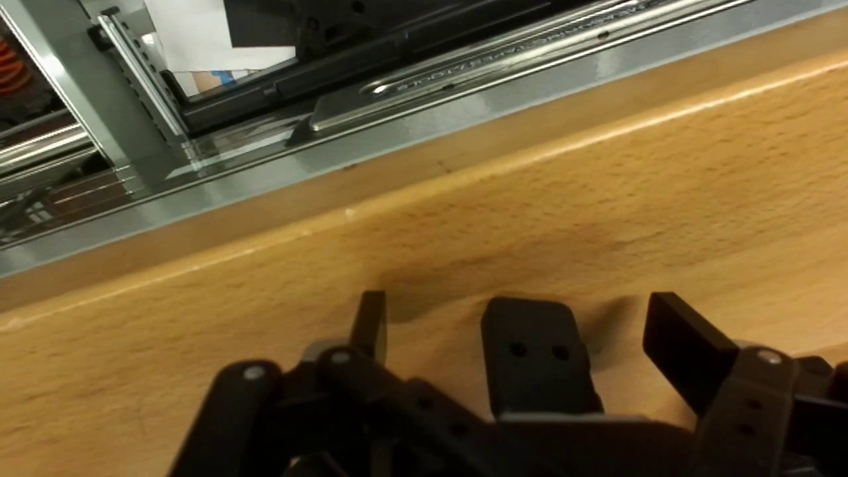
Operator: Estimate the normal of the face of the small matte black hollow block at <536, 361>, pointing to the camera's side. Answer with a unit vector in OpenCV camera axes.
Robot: (0.12, -0.72, -0.69)
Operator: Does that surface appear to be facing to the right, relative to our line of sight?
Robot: yes
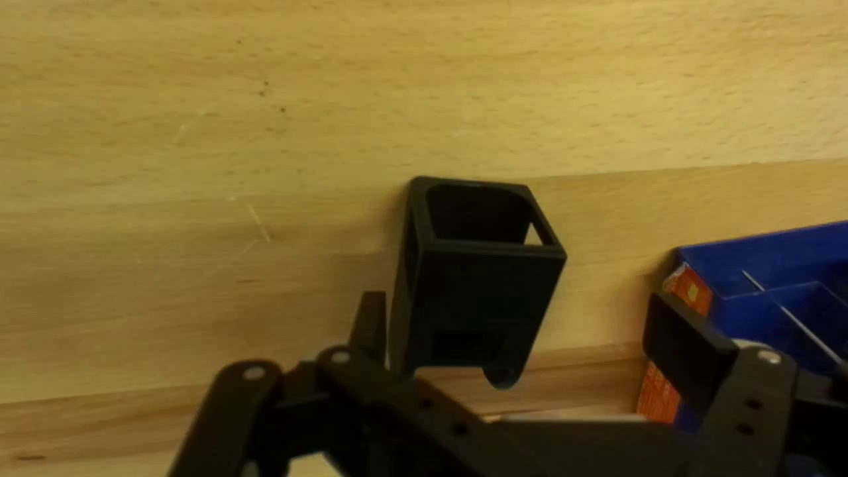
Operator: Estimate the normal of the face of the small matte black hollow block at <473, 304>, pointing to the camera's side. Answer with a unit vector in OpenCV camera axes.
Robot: (0.10, 0.59, -0.80)
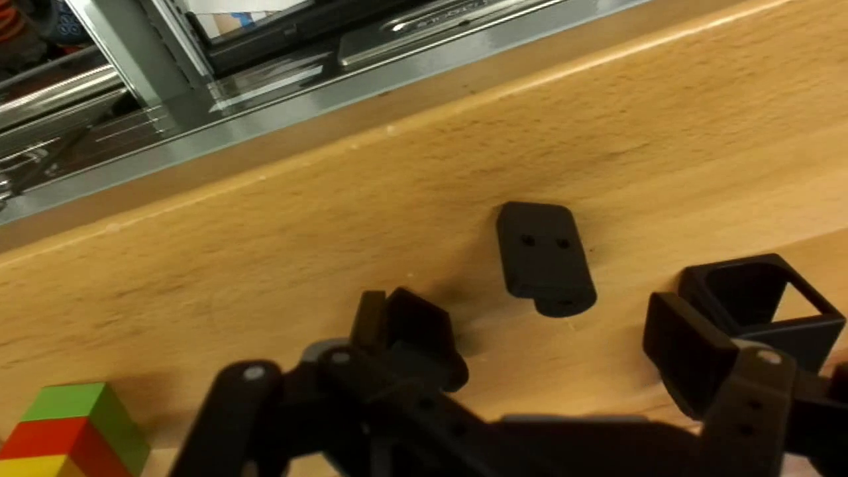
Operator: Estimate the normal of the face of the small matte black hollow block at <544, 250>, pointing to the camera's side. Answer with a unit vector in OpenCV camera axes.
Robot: (0.15, -0.62, -0.77)
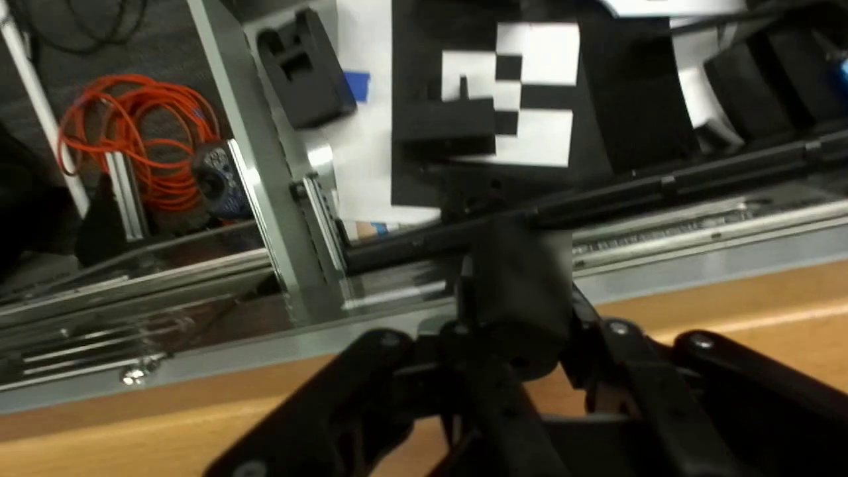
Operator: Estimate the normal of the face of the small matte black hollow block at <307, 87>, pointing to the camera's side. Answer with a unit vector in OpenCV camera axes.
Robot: (-0.15, 0.25, -0.96)
